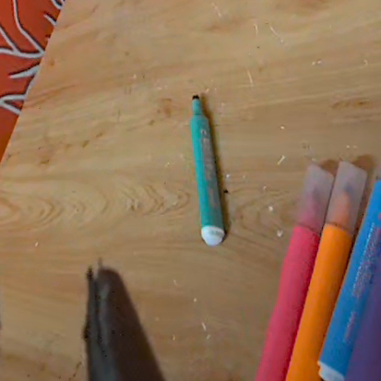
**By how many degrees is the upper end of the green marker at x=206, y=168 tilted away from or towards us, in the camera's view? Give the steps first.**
Ends: upper x=196, y=95; lower x=216, y=245
Axis, lower to upper (right, down, forward): (-0.06, -0.80, 0.59)
Result: away from us by 38 degrees

